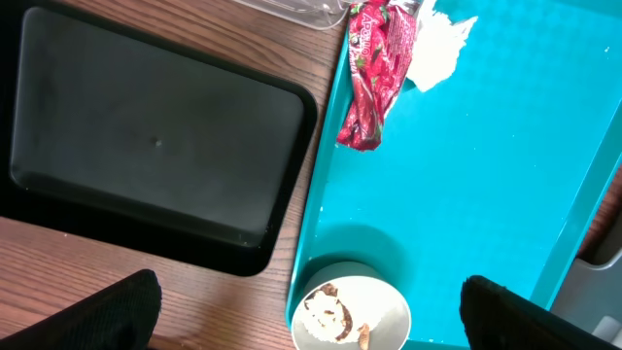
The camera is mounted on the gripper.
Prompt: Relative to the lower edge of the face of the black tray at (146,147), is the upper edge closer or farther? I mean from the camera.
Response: Closer.

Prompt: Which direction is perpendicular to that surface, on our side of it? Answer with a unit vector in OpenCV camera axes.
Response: [0.06, 0.28, -0.96]

